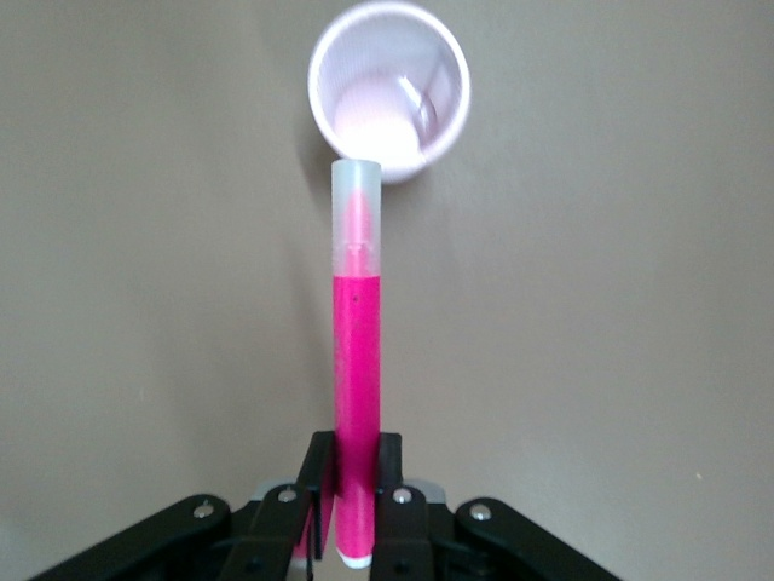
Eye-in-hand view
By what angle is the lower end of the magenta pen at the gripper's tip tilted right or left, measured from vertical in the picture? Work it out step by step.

Ends: lower (356, 568); upper (357, 160)
Result: 0°

